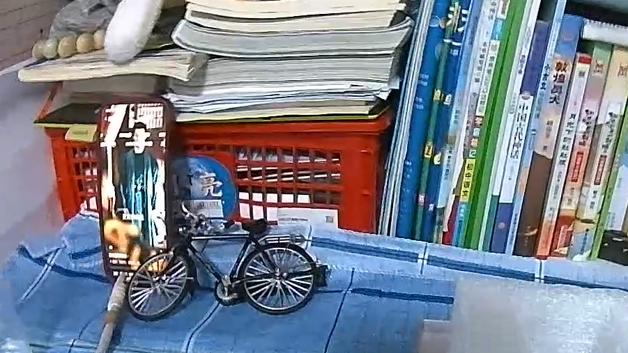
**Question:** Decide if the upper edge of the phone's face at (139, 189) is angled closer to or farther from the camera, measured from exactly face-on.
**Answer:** closer

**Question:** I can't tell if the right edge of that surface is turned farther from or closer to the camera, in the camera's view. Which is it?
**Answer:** closer

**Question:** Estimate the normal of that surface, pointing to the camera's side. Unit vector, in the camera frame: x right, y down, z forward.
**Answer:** [-0.18, 0.18, -0.97]

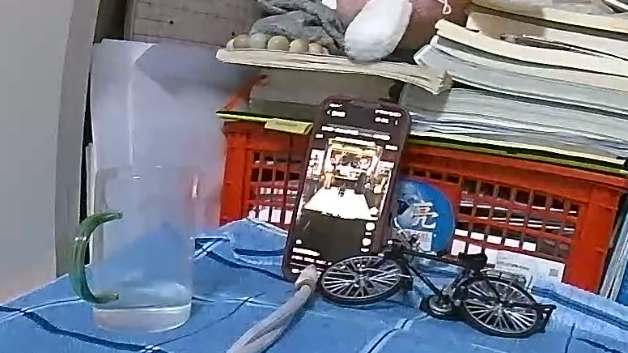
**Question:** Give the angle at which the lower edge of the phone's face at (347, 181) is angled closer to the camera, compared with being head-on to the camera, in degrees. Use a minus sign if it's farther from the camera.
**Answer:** 8

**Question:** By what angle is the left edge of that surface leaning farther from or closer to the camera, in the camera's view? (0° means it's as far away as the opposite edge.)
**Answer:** 16 degrees farther

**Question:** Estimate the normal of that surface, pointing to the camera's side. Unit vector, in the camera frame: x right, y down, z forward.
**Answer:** [-0.32, -0.15, -0.94]

